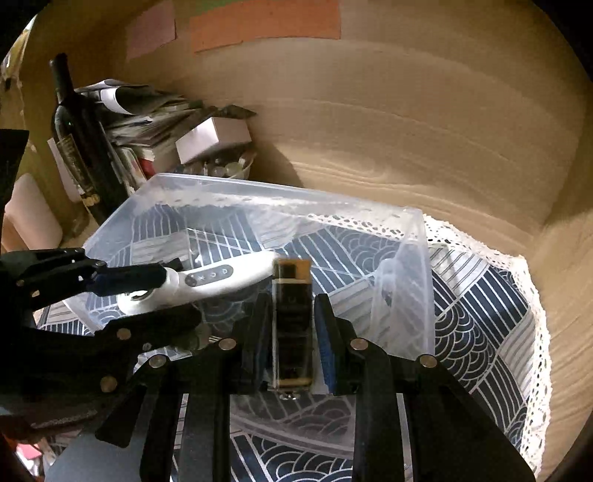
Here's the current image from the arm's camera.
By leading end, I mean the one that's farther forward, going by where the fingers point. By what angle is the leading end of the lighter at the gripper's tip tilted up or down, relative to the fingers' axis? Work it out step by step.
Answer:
Ends: upper (291, 258); lower (293, 390)
Axis, lower to upper (right, down, forward): [-0.03, -0.85, 0.52]
Fingers: [-0.03, -0.24, 0.97]
Result: 45° up.
